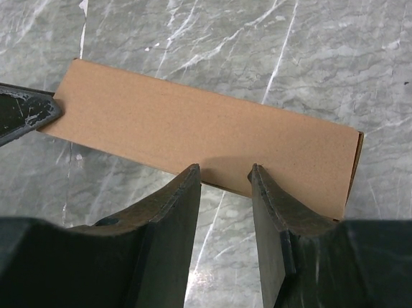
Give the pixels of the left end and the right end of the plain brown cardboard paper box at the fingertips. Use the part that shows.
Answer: 52,95 and 355,170
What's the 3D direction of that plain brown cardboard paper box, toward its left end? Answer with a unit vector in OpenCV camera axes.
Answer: (-0.95, -0.25, 0.20)
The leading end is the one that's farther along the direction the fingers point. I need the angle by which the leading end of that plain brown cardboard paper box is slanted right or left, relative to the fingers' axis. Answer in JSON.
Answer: {"direction": "left", "degrees": 75}
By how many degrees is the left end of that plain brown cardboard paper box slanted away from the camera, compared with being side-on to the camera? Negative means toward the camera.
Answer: 15
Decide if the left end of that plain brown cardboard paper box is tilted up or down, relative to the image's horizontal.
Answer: Up
